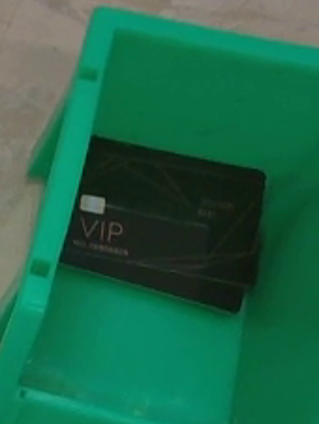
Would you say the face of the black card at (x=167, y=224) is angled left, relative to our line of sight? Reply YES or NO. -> NO
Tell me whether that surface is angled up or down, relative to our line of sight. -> Up
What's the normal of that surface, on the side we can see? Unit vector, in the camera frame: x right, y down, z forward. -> x=0.37, y=-0.41, z=-0.83
